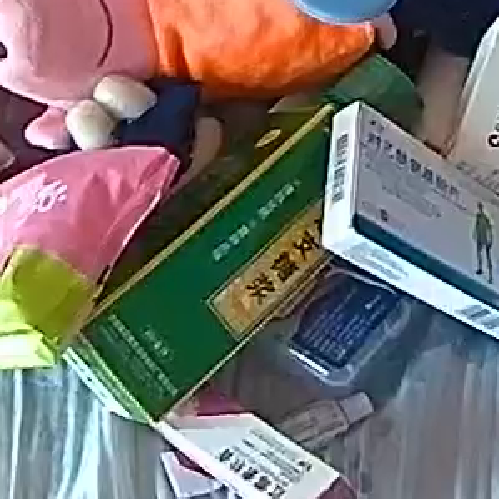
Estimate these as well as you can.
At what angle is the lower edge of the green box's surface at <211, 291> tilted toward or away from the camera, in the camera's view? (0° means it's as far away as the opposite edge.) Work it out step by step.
Normal (right, down, forward): [0.48, -0.05, -0.87]
Result: 1 degree toward the camera
